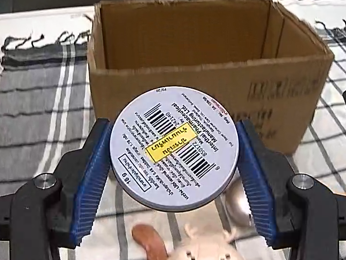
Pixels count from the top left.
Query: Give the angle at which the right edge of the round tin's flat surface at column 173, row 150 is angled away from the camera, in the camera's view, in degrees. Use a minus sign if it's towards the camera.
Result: 0
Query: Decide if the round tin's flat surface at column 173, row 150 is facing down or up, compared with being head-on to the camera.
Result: Up
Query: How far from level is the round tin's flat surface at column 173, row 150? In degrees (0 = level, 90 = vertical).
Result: 22°
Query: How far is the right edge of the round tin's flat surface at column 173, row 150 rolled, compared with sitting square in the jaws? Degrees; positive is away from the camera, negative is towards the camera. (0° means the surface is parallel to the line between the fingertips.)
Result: -1
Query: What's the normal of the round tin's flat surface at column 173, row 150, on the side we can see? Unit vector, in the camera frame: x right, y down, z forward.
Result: (0.00, -0.36, -0.93)
